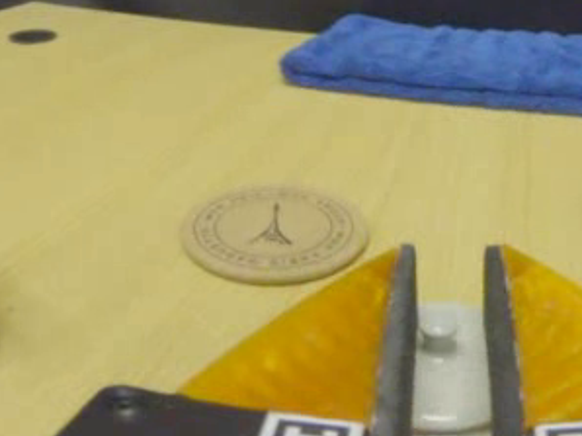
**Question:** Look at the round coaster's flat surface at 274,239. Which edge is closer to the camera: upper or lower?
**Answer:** Lower

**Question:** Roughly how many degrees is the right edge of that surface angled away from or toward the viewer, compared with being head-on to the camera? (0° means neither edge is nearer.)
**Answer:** 7° toward

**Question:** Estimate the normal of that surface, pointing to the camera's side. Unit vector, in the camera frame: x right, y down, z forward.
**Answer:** [-0.05, -0.84, -0.54]

